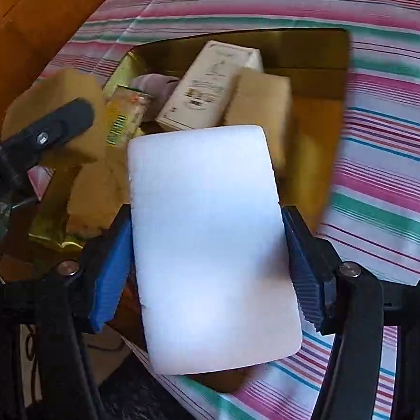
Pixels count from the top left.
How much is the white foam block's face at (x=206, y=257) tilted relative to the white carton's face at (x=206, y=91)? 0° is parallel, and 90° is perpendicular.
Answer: 22°
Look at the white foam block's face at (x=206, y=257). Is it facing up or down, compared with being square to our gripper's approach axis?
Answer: up
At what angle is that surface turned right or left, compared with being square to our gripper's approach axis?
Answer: 2° right
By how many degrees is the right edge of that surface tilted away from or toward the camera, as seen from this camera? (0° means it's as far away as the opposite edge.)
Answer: 2° away from the camera
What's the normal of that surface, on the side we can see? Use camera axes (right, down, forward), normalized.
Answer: x=0.04, y=-0.16, z=-0.99
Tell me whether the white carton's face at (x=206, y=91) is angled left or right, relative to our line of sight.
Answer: left
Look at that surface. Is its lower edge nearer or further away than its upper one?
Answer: nearer
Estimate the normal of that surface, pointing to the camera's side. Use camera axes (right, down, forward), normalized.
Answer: x=-0.32, y=-0.25, z=-0.91
